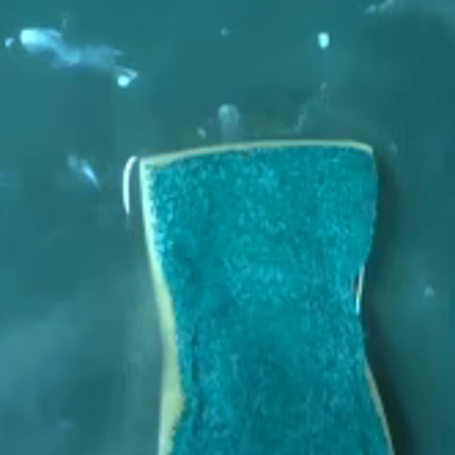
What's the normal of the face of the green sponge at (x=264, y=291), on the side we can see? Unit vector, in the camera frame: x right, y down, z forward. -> x=0.04, y=0.06, z=-1.00
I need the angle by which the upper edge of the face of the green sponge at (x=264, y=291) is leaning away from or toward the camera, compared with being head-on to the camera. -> 7 deg toward
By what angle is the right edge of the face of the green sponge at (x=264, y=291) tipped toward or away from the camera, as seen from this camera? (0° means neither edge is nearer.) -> 5 deg away
